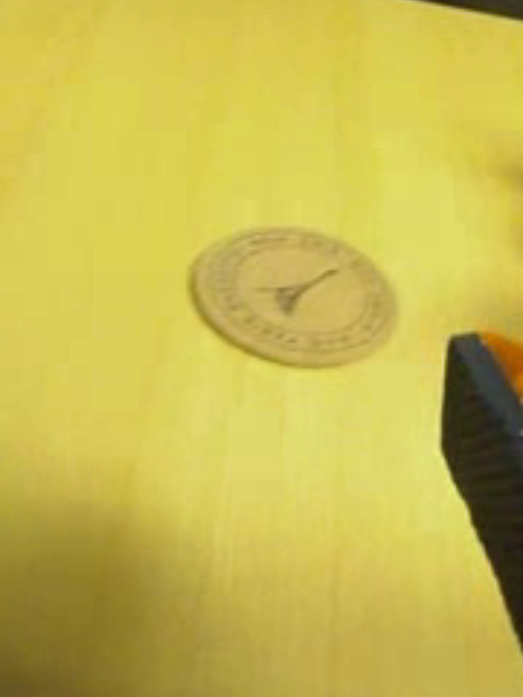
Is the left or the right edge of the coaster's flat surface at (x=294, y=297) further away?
The right edge.

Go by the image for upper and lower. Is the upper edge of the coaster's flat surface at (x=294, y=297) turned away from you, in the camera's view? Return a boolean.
True

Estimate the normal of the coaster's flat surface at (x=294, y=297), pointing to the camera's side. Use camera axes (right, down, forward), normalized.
(0.24, -0.60, -0.76)

